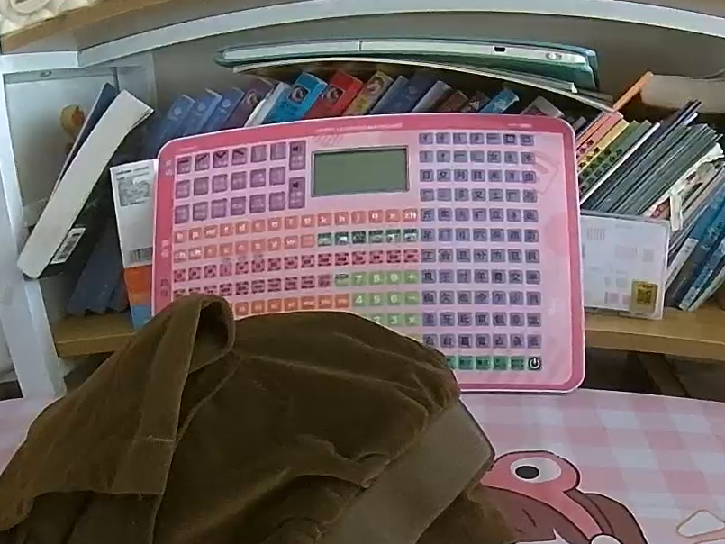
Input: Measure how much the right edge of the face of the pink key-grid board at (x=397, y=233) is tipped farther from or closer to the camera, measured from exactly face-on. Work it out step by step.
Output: Normal (right, down, forward): x=-0.10, y=-0.21, z=-0.97
Result: closer by 3 deg
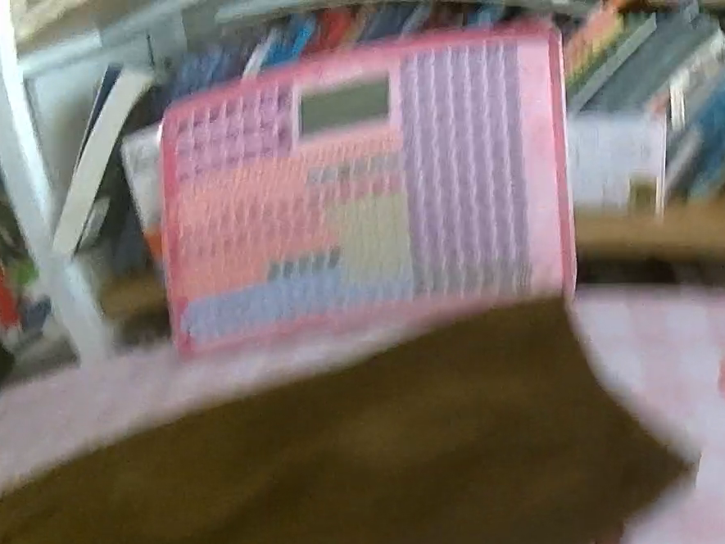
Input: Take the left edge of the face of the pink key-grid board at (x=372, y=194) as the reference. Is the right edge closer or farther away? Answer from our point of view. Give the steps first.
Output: Normal (right, down, forward): x=-0.26, y=-0.02, z=-0.97
Result: closer
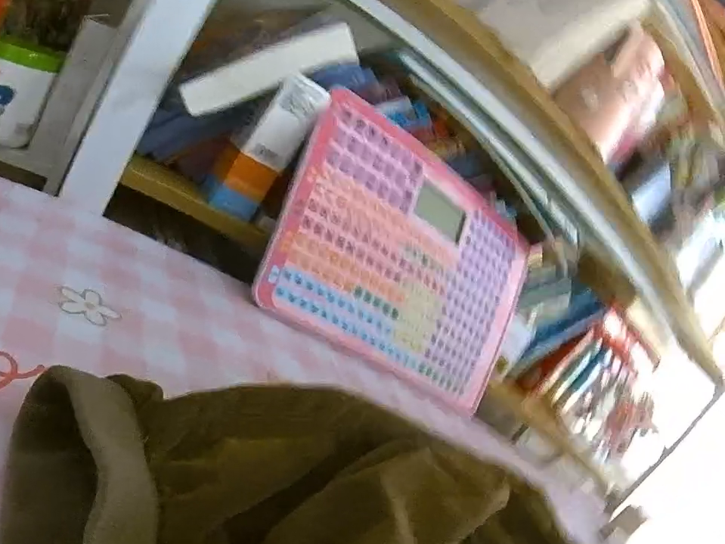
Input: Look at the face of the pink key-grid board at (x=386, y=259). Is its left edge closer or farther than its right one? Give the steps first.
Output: Normal (right, down, forward): x=0.61, y=0.06, z=-0.79
Result: closer
